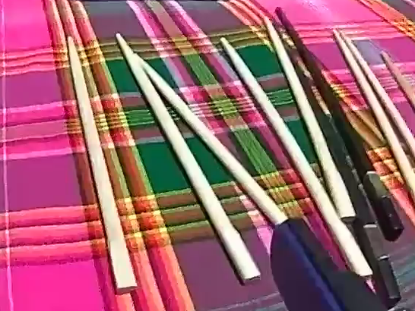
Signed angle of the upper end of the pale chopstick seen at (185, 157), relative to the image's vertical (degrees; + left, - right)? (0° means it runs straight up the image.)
29
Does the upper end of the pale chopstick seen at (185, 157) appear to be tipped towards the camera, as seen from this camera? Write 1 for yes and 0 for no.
0
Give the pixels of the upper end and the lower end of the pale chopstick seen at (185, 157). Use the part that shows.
(117, 34) and (251, 280)
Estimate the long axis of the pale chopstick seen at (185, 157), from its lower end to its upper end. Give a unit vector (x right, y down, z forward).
[-0.39, -0.64, 0.66]
